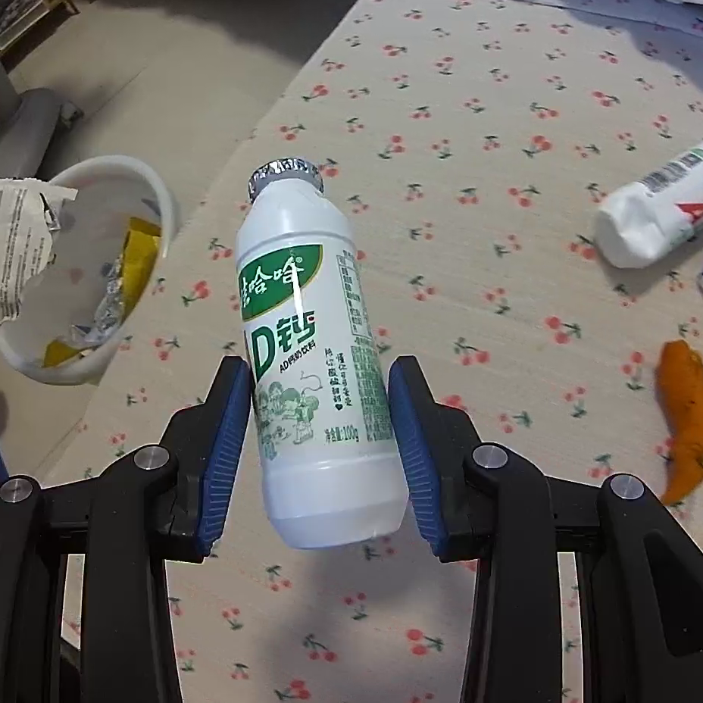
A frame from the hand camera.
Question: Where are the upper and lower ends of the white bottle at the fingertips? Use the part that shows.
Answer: (286, 158) and (342, 544)

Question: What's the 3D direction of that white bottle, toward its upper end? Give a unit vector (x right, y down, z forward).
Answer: [-0.16, -0.95, 0.26]

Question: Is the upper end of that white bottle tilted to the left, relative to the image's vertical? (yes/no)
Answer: Yes.

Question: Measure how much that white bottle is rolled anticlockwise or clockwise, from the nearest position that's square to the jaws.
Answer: Anticlockwise by 11°.

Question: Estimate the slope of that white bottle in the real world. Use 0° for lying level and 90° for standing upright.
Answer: 2°.

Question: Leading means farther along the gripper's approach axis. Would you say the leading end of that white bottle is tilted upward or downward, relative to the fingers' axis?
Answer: Upward.

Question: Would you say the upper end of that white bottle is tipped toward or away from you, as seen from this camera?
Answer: Away from me.

